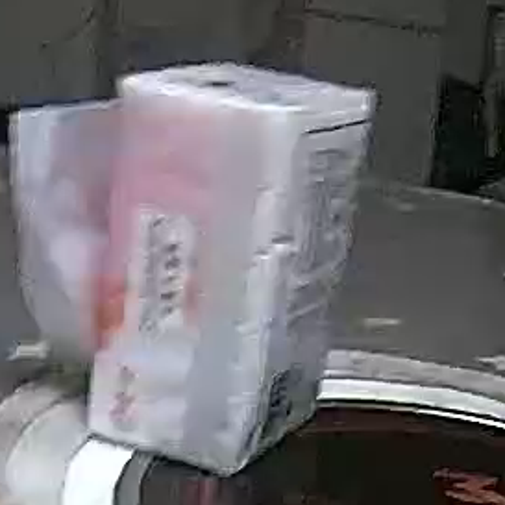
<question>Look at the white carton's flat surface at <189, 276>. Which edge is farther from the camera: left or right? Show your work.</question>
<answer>Normal (right, down, forward): (-0.32, 0.22, -0.92)
Result: the left edge</answer>
